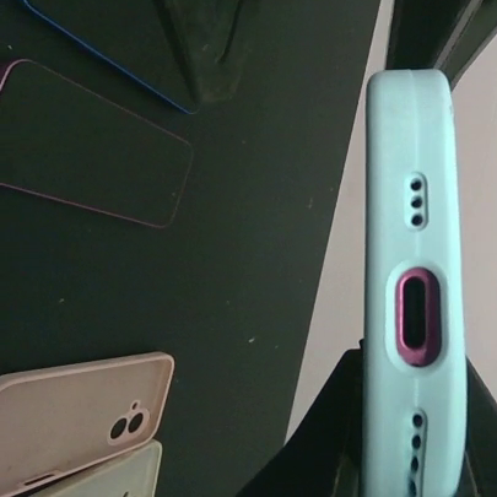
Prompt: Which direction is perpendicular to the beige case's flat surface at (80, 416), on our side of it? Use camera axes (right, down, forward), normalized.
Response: [0.80, 0.23, -0.56]

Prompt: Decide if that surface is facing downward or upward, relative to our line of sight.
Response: Down.

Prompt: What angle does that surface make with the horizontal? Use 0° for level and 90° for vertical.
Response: 0 deg.

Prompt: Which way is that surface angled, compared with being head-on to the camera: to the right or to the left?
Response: Right.

